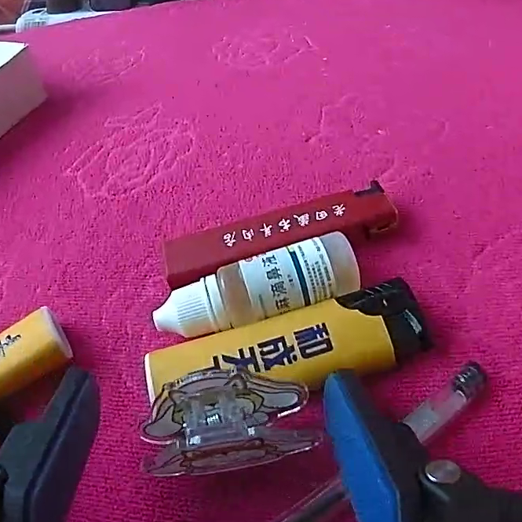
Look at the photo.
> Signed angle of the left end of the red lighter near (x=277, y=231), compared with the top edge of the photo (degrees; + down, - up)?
16
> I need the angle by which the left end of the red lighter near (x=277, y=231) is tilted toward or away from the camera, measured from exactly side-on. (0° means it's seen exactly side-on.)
6 degrees toward
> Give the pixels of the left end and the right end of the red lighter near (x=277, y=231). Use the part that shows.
(x=162, y=264) and (x=392, y=197)
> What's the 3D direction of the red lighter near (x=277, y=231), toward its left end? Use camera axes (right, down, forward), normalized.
x=-0.96, y=0.28, z=-0.06
